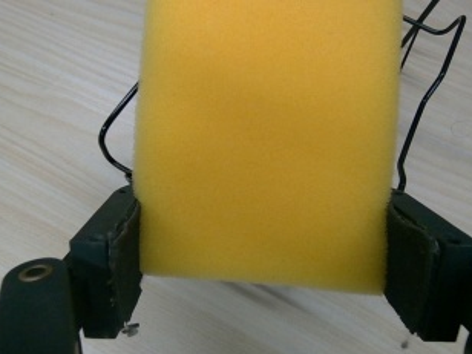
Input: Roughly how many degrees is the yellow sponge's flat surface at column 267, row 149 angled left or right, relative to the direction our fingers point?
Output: 4° left.
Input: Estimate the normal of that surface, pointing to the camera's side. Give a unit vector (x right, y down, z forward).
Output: x=-0.02, y=0.03, z=-1.00
